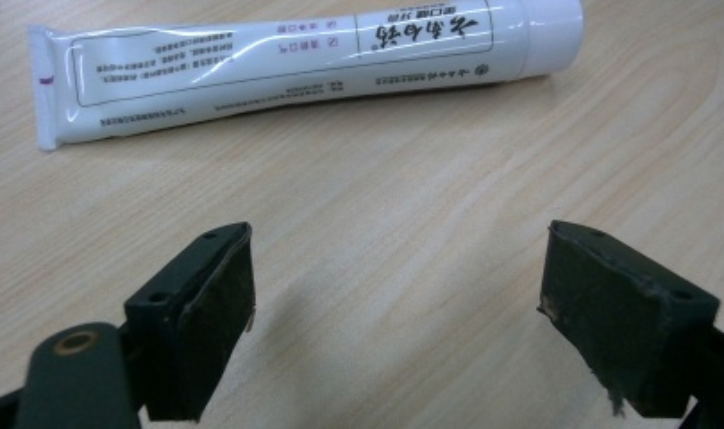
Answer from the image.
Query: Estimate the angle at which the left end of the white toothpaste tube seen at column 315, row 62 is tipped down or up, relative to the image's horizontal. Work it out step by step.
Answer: Ends: left column 14, row 90; right column 581, row 38
Result: down by 5°
